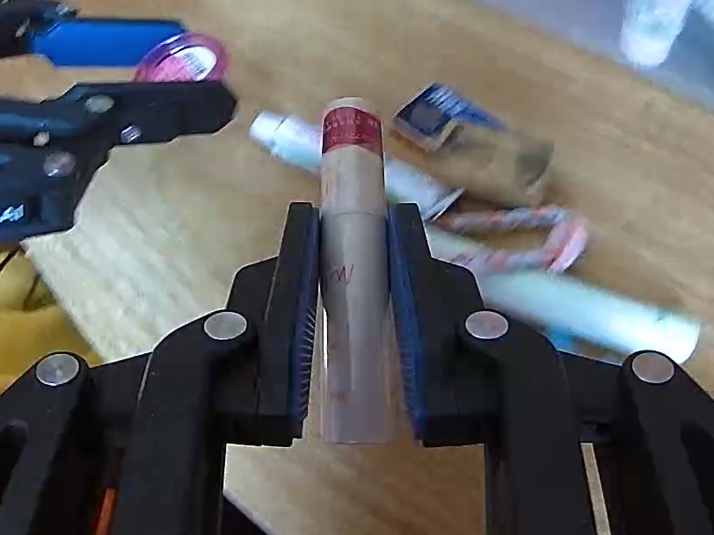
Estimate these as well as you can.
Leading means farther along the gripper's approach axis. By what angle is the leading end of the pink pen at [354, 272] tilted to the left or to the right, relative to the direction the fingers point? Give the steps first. Ends: upper [346, 99]; lower [362, 442]
Axis, lower to upper (right, down, forward): (-0.04, -0.93, 0.35)
Fingers: (-0.02, -0.56, 0.83)
Result: 2° to the left
